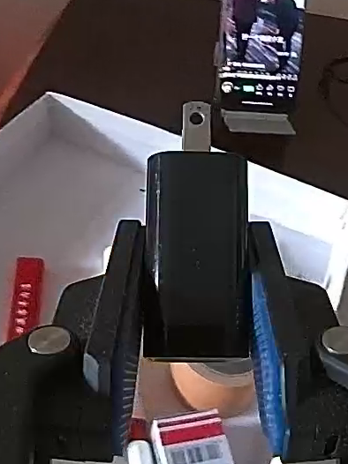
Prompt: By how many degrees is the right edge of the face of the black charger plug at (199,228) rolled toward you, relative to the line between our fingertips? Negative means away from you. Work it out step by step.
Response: Normal (right, down, forward): [0.08, -0.20, -0.98]
Line between the fingertips: [1.00, 0.01, -0.02]
Result: -5

